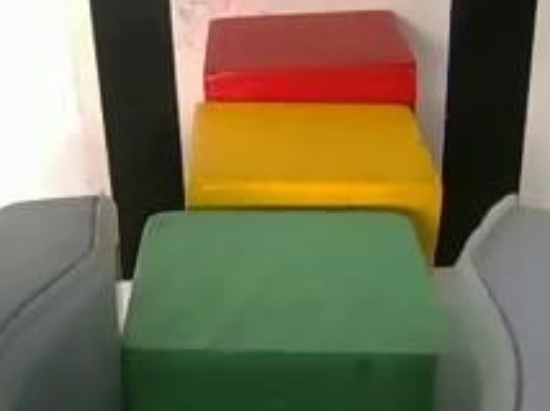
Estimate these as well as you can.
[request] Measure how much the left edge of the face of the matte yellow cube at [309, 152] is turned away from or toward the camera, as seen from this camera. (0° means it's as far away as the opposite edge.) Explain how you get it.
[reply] Normal (right, down, forward): x=0.00, y=-0.88, z=-0.48
Result: 2 deg toward
